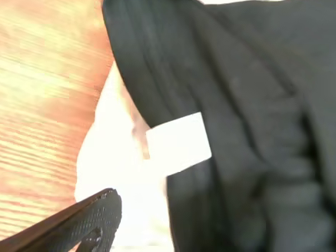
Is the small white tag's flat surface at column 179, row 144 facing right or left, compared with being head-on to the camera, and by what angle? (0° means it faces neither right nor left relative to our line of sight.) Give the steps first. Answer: Normal (right, down, forward): [0.08, -0.12, -0.99]
Result: 7° right.
